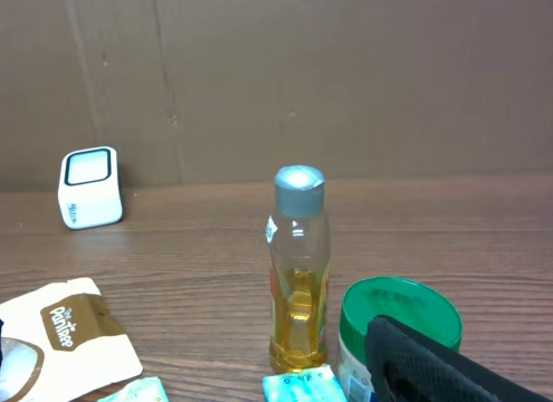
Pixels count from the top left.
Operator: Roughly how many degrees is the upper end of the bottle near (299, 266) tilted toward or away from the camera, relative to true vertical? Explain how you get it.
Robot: Ends: upper (301, 165); lower (297, 375)
Axis, lower to upper (right, down, forward): [-0.01, -0.93, -0.38]
Up: [-0.03, -0.89, -0.45]
Result: 5° away from the camera
